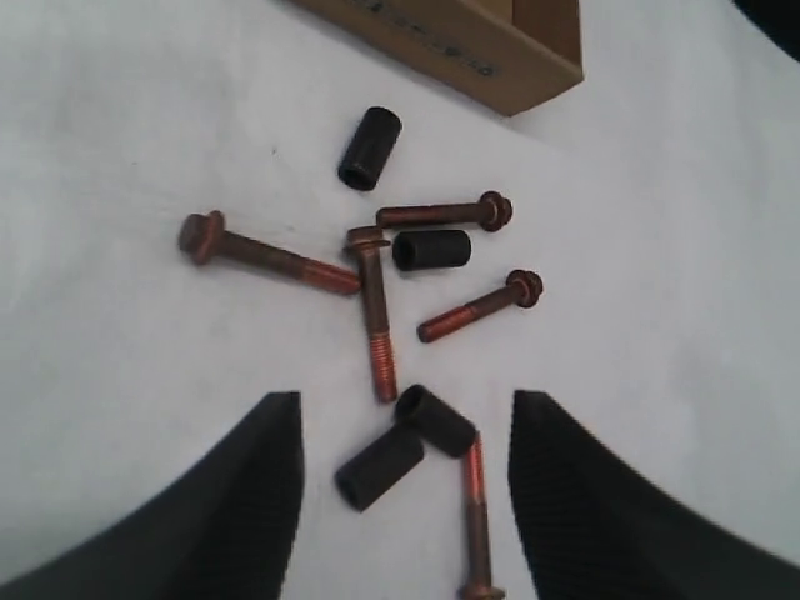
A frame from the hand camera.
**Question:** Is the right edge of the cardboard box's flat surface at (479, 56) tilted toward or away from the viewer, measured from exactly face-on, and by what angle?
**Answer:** Toward the viewer by 5°

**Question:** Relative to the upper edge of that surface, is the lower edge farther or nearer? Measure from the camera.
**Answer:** Farther

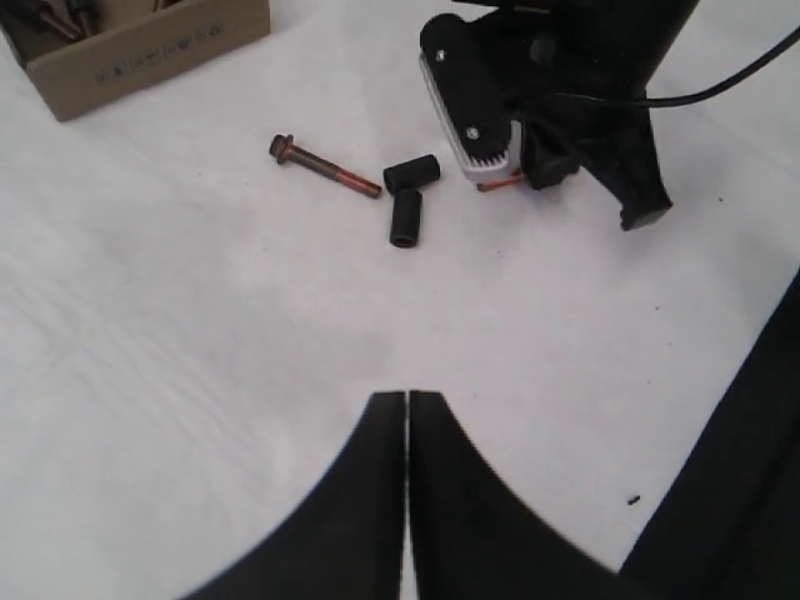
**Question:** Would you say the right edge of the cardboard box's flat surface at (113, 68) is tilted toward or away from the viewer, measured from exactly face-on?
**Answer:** Away from the viewer

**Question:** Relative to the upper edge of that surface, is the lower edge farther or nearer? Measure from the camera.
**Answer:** Farther

